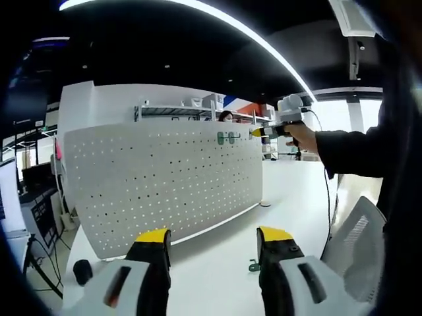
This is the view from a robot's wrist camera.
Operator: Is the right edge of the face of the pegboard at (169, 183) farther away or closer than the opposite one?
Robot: Farther away.
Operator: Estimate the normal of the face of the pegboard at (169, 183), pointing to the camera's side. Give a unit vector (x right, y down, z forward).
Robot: (0.58, 0.03, -0.81)
